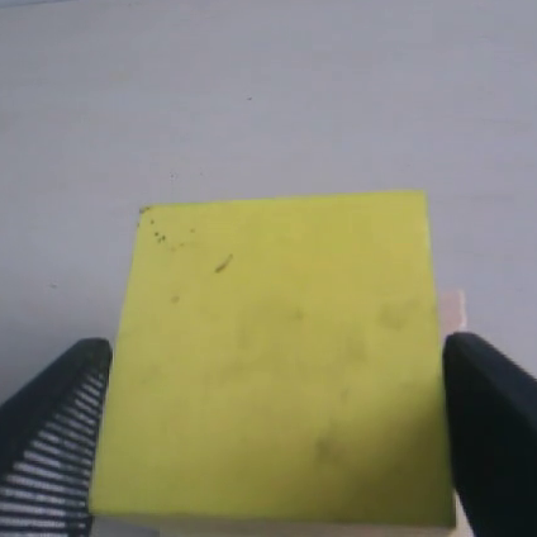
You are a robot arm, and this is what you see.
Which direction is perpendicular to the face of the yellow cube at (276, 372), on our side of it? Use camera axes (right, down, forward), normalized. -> [-0.19, -0.44, -0.88]
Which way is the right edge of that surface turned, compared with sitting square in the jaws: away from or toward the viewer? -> Toward
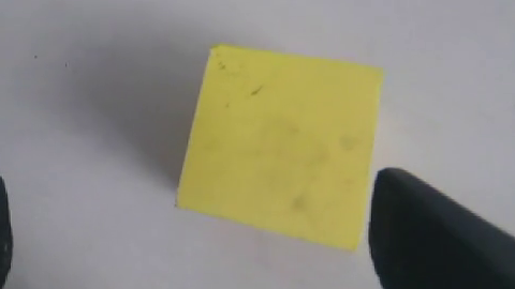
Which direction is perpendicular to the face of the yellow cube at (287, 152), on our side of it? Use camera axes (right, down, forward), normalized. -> [-0.09, -0.09, -0.99]
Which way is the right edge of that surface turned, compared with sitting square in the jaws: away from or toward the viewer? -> Toward
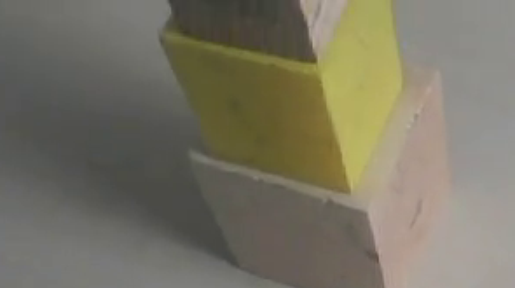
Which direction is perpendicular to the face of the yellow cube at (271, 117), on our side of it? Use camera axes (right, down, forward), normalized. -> [-0.45, 0.69, -0.56]
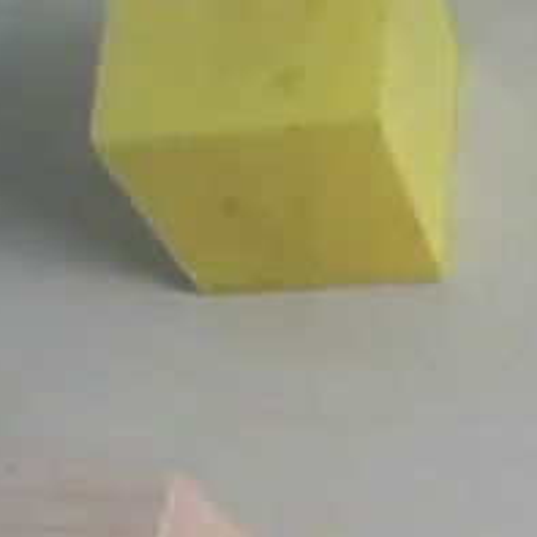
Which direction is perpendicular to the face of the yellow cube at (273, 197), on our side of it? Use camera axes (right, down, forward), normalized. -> [-0.11, 0.85, -0.51]
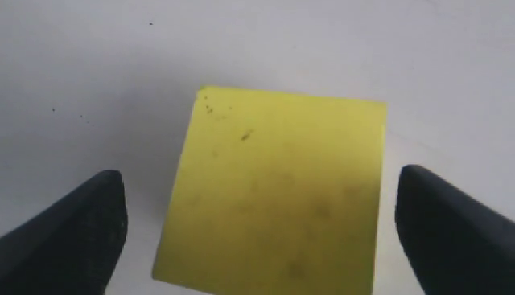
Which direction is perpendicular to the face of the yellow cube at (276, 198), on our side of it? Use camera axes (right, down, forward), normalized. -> [-0.23, -0.22, -0.95]
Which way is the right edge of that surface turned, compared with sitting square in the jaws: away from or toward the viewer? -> Toward
